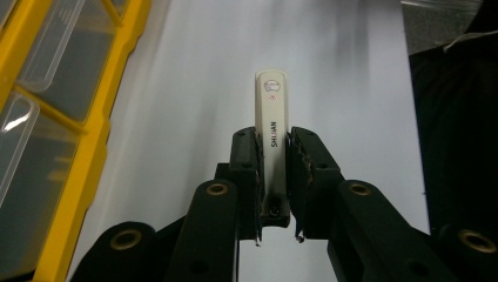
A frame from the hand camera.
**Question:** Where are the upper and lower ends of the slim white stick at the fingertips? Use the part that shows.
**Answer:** (269, 69) and (276, 227)

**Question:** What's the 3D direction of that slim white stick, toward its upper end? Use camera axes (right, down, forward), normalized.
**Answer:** (-0.03, -0.99, 0.11)

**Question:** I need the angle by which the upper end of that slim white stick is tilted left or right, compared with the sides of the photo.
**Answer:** 2° left.

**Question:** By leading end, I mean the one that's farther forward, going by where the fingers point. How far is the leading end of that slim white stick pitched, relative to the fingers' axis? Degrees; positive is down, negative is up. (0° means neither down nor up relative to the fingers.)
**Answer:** -66

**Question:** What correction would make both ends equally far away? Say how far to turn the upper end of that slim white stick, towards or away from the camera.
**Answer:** Turn it 5° towards the camera.

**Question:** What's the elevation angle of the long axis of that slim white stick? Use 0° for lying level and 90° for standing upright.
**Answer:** 12°.

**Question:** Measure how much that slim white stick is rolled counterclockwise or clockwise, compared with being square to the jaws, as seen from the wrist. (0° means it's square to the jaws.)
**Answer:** 2° counterclockwise.

